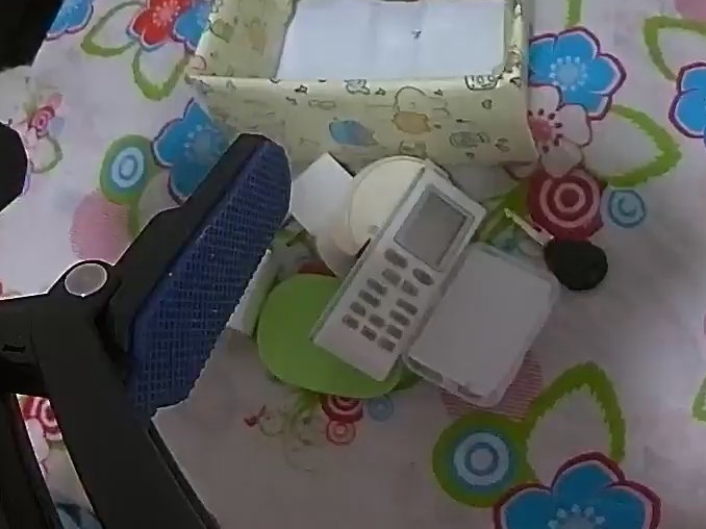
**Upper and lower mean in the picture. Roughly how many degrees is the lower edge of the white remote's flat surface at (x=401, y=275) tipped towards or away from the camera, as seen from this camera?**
4 degrees away

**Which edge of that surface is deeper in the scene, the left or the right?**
right

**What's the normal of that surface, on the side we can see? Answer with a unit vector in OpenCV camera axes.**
(0.27, 0.05, -0.96)

